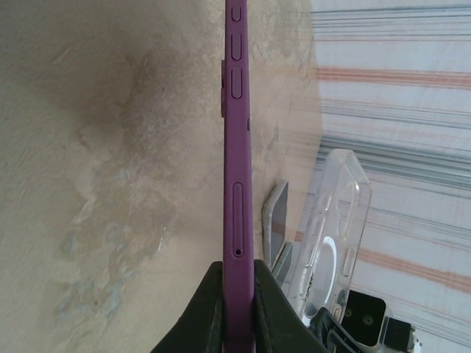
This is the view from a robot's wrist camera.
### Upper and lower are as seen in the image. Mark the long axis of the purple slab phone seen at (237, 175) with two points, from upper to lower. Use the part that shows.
(233, 0) and (241, 352)

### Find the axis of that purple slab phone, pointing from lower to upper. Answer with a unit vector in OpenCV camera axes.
x=-0.02, y=-0.96, z=0.29

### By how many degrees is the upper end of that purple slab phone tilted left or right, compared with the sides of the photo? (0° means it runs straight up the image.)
left by 1°

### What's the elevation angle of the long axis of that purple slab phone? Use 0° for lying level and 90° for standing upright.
19°

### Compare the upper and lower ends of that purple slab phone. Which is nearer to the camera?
lower

